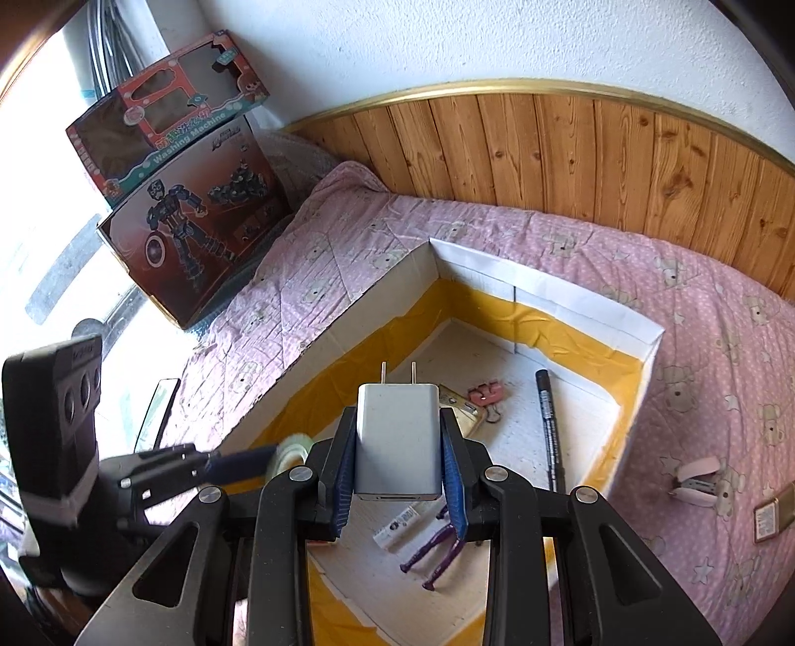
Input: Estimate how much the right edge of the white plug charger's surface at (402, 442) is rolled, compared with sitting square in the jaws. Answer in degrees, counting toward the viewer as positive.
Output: 5
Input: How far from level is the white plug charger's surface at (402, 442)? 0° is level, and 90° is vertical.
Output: 14°.
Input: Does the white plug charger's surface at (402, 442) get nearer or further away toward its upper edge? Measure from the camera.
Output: Further away.
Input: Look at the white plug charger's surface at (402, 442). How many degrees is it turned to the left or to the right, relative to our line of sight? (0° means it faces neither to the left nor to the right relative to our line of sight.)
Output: 4° left.
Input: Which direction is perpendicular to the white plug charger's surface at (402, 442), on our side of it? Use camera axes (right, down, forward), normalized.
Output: x=-0.08, y=-0.57, z=-0.82
